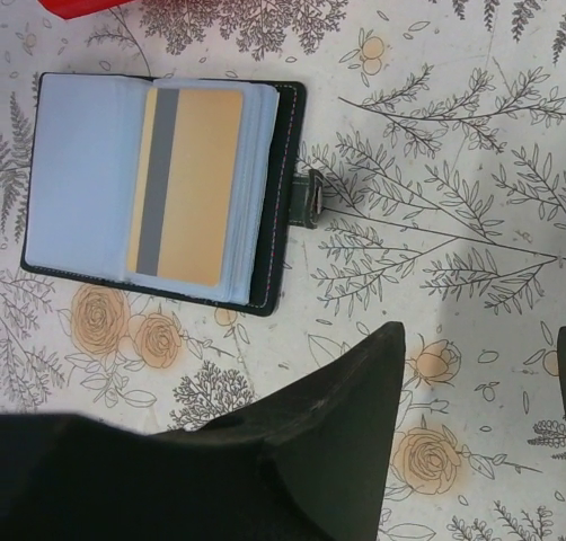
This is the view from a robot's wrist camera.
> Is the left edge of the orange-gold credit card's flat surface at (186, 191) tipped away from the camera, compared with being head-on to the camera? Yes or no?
yes
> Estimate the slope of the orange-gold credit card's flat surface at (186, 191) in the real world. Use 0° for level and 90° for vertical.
1 degree
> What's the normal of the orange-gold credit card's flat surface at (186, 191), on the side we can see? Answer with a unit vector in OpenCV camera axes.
x=-0.61, y=-0.02, z=-0.79
